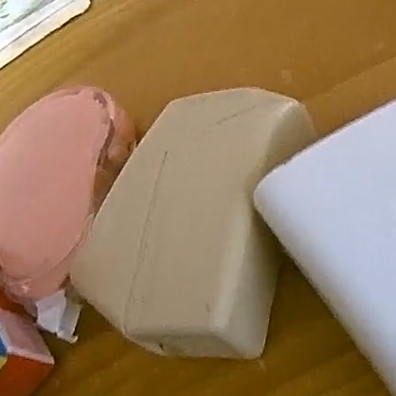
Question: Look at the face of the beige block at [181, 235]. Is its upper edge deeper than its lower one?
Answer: Yes.

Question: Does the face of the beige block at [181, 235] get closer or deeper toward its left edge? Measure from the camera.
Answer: Deeper.

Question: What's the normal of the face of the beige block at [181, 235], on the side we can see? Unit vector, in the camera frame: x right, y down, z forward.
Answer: [-0.48, -0.41, -0.78]

